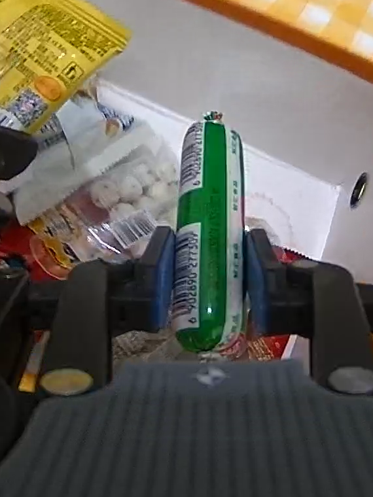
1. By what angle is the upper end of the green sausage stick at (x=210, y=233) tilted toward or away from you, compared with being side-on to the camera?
30° away
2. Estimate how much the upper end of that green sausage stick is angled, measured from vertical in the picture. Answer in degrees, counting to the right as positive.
4
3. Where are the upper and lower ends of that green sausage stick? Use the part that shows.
(x=218, y=112) and (x=203, y=353)
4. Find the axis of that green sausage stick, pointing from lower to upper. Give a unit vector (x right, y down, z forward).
(0.08, -0.89, 0.44)
